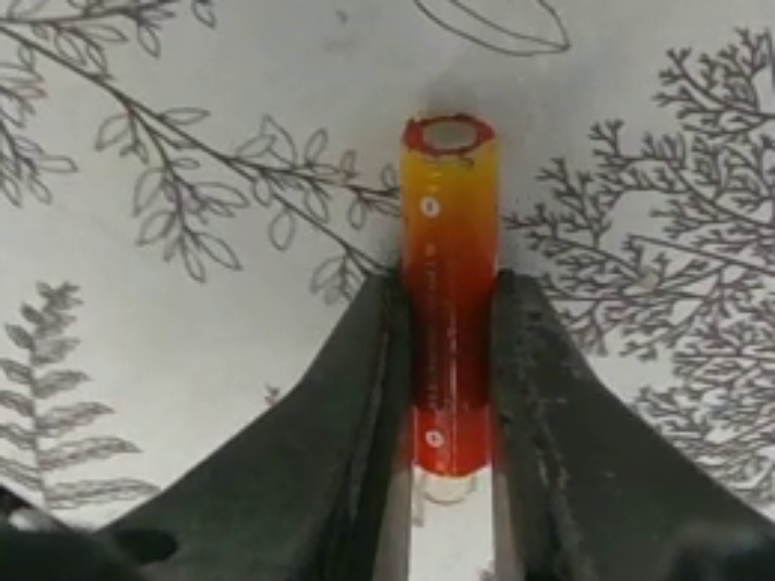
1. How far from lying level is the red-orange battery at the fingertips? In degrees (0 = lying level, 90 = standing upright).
3 degrees
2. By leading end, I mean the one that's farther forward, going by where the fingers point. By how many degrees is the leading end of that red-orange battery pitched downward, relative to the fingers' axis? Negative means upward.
-68
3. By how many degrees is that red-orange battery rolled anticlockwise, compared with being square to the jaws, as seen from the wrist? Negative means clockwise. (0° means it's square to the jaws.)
-1
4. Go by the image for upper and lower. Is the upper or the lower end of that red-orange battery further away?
Lower
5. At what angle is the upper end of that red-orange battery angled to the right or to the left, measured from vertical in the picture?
0 degrees
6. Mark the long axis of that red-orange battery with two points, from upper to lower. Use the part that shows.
452,114 and 450,478
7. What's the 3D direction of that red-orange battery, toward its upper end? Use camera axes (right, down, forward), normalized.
[-0.02, -0.83, -0.56]
